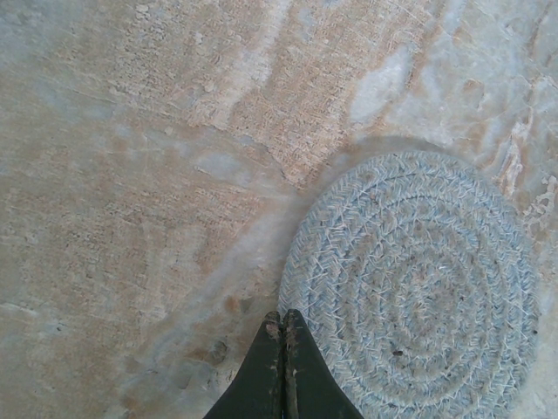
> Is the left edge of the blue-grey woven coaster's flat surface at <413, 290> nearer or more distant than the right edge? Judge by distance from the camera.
Nearer
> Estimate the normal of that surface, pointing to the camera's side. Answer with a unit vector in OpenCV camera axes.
(0.30, -0.08, -0.95)
